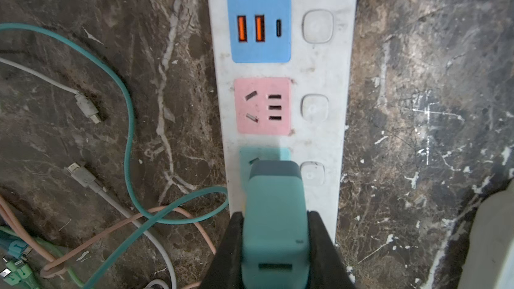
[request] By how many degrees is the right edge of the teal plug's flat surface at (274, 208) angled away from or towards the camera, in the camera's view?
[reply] 1 degree towards.
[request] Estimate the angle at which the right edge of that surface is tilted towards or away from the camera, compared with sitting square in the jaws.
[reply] 1 degree towards.
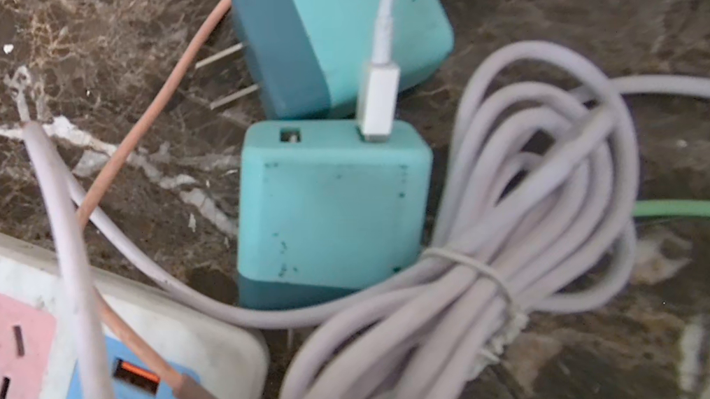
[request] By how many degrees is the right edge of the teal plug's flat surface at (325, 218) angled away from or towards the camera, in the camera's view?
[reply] 4 degrees away.
